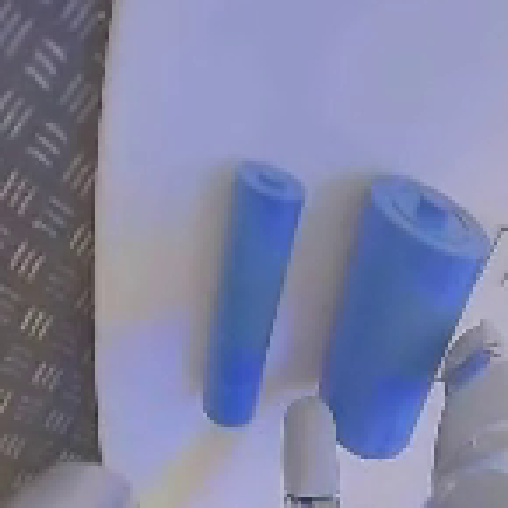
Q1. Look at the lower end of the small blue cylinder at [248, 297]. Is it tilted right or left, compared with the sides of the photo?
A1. Left

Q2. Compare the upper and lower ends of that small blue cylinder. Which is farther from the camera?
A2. The lower end

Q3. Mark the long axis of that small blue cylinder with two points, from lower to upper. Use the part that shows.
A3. [225, 426] and [277, 167]

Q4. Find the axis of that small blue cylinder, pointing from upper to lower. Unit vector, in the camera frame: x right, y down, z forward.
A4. [-0.22, 0.88, 0.43]

